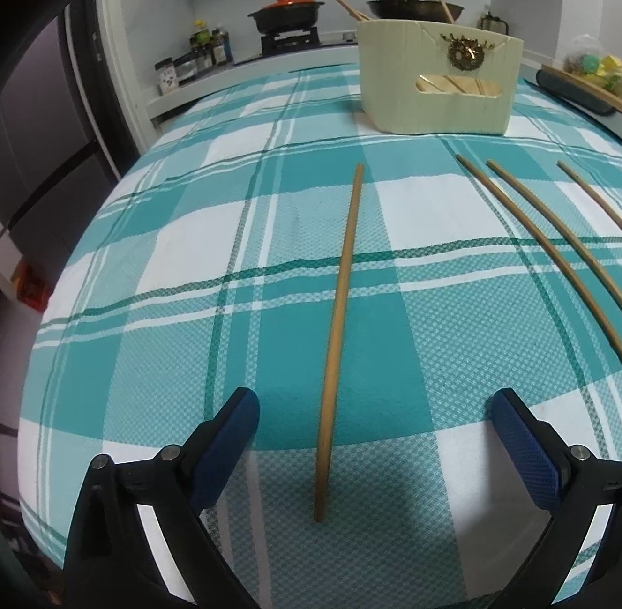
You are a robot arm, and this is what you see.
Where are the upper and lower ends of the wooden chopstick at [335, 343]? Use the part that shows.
[361, 163] and [318, 522]

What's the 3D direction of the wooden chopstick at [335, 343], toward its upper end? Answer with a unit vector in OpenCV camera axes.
[0.16, -0.82, 0.54]

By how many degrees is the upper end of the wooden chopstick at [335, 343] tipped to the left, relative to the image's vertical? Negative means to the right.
-7

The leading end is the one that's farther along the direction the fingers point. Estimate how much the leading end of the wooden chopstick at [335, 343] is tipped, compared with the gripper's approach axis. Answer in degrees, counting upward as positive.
41

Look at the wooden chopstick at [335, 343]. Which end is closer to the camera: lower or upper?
the lower end

